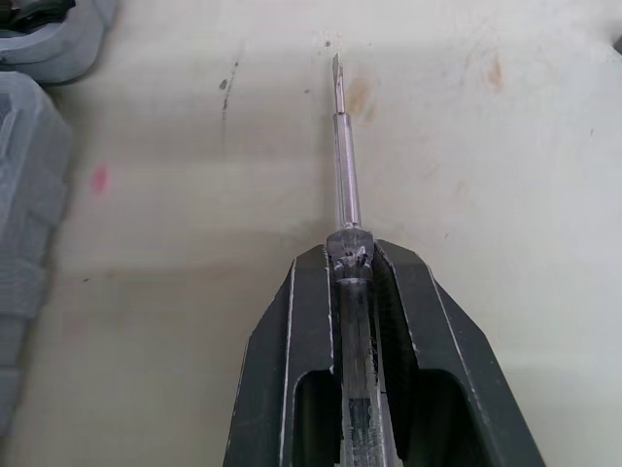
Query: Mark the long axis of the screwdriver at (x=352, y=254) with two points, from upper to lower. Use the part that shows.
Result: (x=336, y=54) and (x=368, y=466)
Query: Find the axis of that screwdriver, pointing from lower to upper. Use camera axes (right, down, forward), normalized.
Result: x=-0.01, y=-0.84, z=0.54
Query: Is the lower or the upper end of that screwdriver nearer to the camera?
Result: The lower end.
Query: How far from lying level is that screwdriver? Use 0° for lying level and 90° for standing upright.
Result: 11°.
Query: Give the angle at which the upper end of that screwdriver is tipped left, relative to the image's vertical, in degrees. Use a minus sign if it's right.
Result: 4
